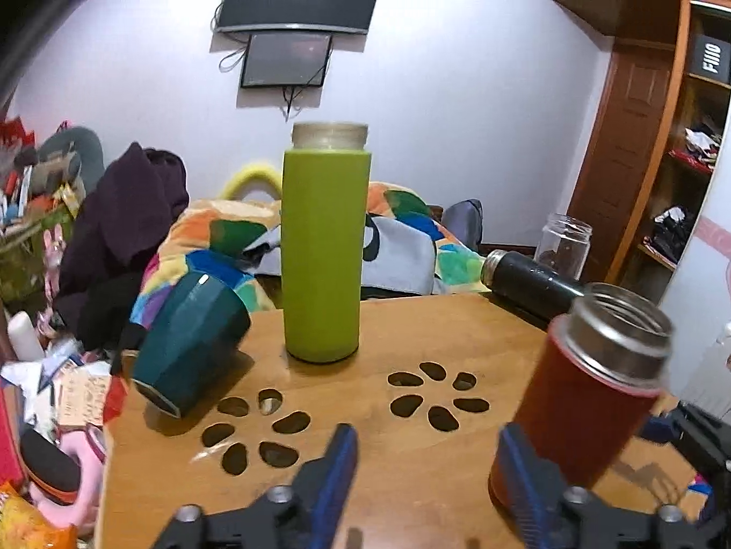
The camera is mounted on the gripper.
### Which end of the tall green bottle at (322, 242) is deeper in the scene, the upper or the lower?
The lower end

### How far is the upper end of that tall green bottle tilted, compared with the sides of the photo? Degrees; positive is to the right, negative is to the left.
3

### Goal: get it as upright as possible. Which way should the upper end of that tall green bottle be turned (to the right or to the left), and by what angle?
0°

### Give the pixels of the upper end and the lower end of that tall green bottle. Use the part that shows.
(332, 122) and (321, 362)

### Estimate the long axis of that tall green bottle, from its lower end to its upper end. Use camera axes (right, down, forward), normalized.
(0.07, -0.92, -0.38)

